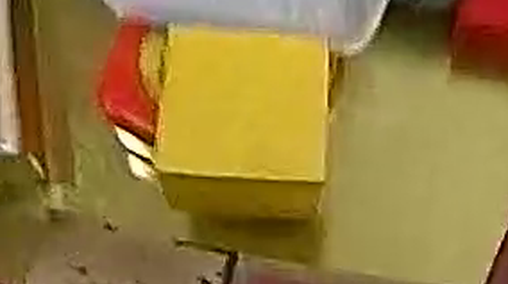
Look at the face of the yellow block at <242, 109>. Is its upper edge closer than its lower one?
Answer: No
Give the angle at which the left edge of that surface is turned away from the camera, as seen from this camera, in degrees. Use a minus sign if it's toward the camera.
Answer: 3
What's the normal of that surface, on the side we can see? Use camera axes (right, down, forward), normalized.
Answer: x=-0.05, y=-0.21, z=-0.98
